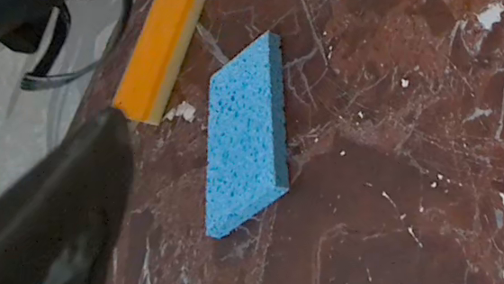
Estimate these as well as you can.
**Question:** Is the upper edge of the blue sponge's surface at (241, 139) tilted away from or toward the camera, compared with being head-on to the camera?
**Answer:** Away

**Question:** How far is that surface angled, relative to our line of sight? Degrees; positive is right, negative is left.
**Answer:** -53

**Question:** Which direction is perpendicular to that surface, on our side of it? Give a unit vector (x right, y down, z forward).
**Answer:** x=-0.77, y=-0.22, z=-0.60

